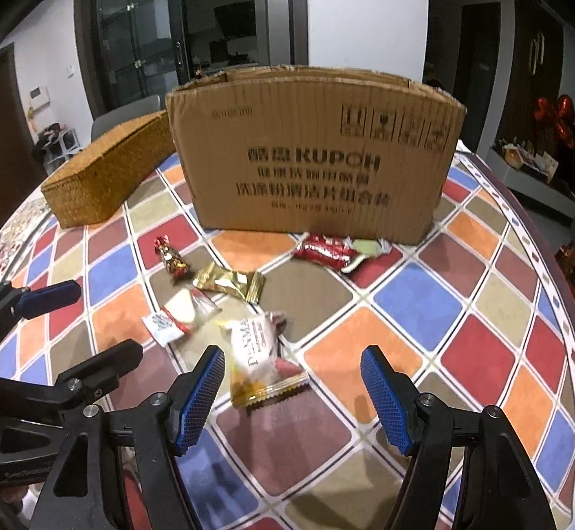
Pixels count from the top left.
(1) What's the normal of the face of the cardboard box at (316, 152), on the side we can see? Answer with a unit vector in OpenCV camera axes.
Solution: [-0.15, 0.77, -0.62]
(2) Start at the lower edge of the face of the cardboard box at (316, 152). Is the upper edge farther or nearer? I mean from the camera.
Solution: nearer
